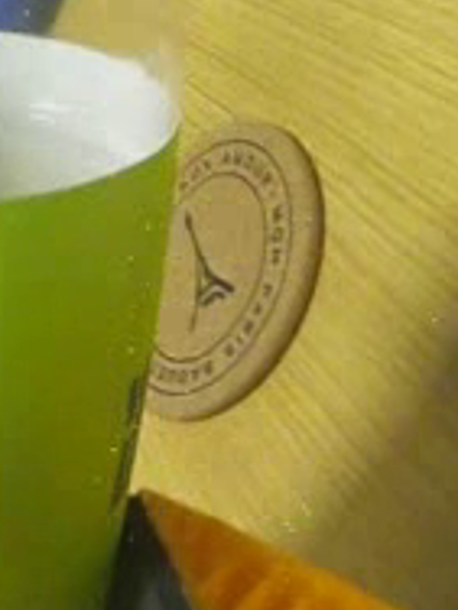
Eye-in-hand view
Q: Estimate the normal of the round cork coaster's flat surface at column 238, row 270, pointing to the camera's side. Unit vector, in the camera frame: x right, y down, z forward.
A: (-0.74, -0.18, -0.65)
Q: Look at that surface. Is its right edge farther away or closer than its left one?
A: closer
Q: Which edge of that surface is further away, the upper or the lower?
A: the upper edge
